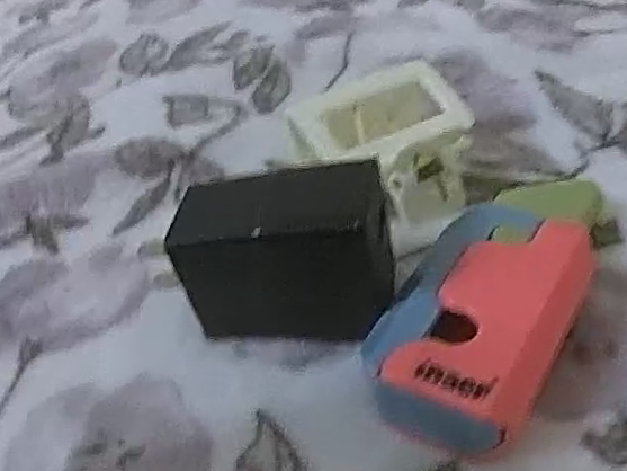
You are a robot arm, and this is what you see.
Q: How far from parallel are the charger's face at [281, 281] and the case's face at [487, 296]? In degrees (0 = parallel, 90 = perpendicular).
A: 90°
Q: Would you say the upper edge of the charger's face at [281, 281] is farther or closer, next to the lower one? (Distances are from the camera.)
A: Closer
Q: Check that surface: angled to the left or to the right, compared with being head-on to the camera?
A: Left
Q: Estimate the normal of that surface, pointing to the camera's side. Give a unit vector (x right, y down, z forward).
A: x=-0.20, y=0.63, z=-0.75
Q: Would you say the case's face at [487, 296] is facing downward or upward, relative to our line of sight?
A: Up
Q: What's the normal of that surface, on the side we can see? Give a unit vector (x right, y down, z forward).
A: x=-0.17, y=-0.77, z=-0.61
